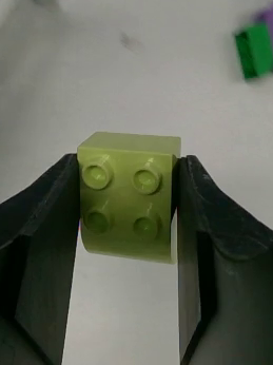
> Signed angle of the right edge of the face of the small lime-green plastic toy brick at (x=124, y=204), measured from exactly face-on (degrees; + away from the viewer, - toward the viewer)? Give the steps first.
Normal (right, down, forward): [-0.13, 0.42, -0.90]
Result: -10
